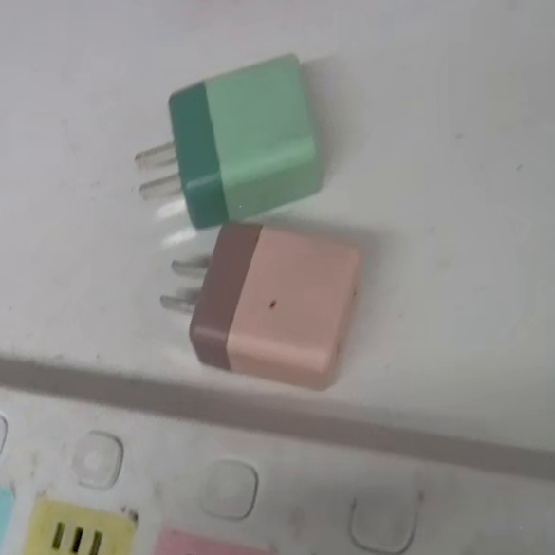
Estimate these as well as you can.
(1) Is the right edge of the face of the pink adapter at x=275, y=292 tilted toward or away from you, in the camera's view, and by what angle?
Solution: Toward me by 4 degrees
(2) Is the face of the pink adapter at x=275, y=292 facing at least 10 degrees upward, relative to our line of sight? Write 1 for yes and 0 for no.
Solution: 1
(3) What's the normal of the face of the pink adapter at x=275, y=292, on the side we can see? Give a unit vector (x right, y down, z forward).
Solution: [-0.06, -0.43, -0.90]
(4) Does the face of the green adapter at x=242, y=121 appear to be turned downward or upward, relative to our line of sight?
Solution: Upward
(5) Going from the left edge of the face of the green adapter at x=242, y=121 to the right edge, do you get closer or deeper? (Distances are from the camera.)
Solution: Closer
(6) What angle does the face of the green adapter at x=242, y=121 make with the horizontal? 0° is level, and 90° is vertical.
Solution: 1 degree
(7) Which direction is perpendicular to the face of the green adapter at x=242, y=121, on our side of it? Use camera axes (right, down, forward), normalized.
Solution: [-0.08, -0.48, -0.87]
